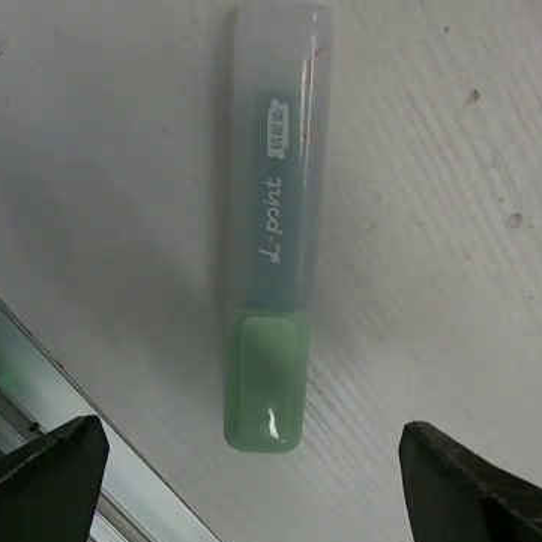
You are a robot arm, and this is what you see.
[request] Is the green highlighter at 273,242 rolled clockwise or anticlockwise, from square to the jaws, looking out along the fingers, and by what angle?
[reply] clockwise by 4°
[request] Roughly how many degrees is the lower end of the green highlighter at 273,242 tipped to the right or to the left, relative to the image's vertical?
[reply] left by 3°
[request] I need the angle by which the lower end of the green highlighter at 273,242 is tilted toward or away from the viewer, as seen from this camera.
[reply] away by 5°
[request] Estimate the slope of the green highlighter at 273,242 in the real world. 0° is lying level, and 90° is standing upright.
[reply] 8°
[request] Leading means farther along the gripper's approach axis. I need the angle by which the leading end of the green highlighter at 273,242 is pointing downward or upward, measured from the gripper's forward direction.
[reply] up by 56°
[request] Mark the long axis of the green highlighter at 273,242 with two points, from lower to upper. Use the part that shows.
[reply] 261,453 and 287,0
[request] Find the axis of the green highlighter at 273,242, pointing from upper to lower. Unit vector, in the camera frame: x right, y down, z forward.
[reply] [-0.06, 0.99, 0.12]
